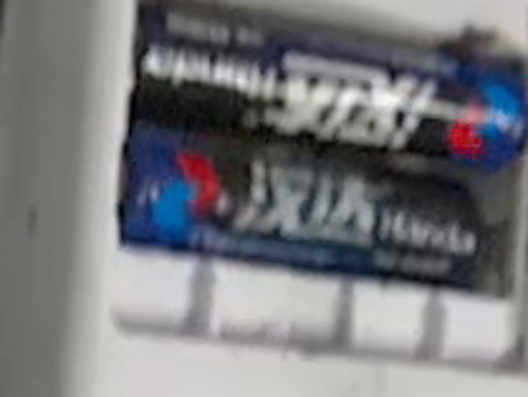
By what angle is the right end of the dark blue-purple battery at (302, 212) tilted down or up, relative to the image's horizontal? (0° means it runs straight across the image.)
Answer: 10° down
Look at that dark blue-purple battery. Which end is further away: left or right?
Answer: right
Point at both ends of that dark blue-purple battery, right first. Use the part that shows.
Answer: (491, 244) and (120, 180)
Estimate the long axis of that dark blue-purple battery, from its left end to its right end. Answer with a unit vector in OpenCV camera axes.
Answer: (0.79, 0.14, 0.60)
